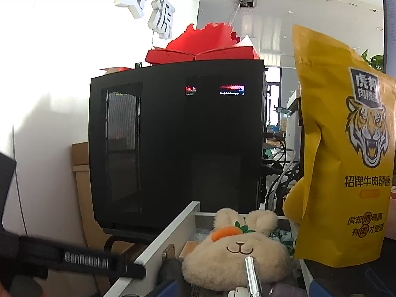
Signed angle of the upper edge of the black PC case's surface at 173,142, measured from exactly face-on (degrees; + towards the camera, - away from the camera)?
2
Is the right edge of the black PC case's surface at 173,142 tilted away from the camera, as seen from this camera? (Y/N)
N
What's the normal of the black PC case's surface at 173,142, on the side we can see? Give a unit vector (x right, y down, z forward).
x=-0.30, y=0.06, z=-0.95
